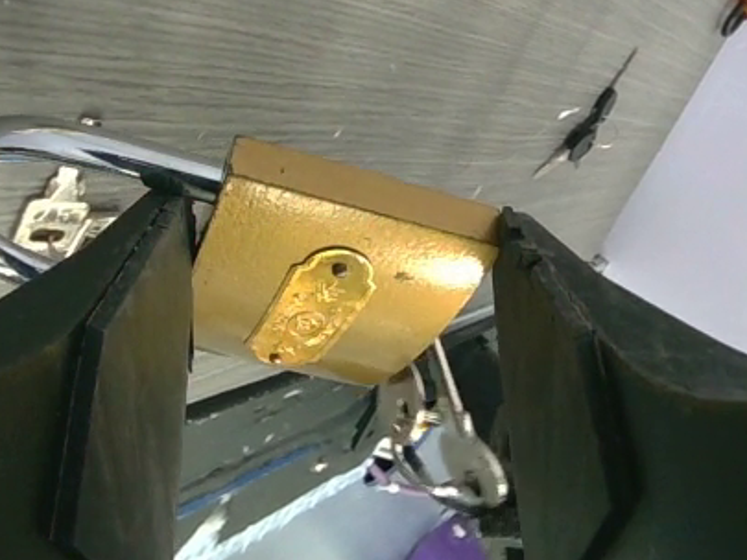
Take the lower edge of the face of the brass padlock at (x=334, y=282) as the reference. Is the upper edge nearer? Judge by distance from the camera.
yes
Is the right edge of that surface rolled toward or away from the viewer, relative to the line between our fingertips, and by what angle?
1 degree away
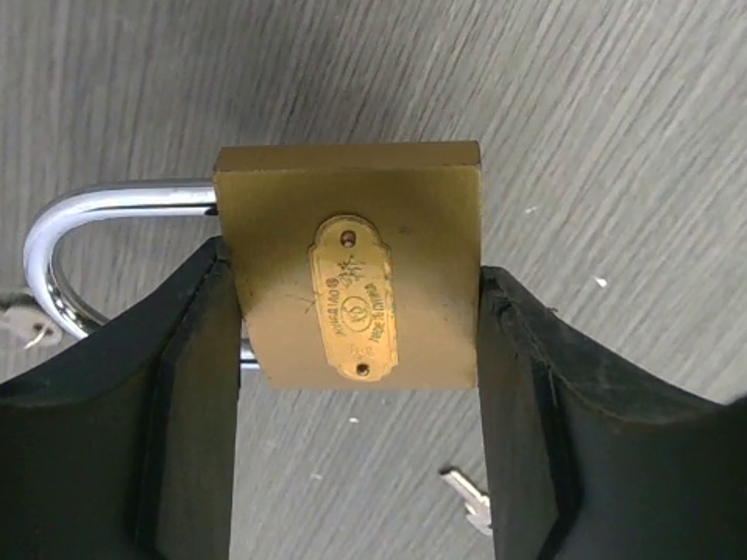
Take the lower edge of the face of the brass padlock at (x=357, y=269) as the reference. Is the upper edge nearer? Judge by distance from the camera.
yes
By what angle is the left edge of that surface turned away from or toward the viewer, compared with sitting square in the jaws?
4 degrees away
